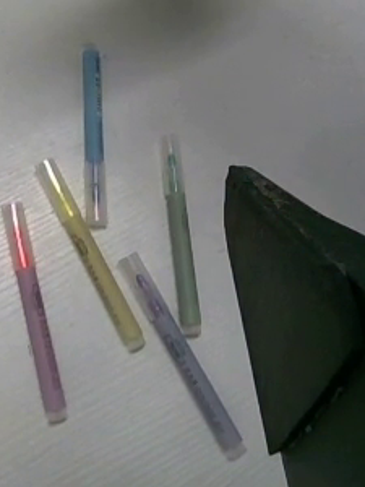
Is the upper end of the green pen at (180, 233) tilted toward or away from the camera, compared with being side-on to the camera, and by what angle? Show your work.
Ends: upper (168, 135); lower (192, 337)
Axis, lower to upper (right, down, forward): [-0.11, -0.98, 0.19]
Result: 12 degrees away

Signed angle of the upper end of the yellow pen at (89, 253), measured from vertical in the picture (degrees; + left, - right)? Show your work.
Ends: upper (42, 162); lower (139, 349)
Result: 27

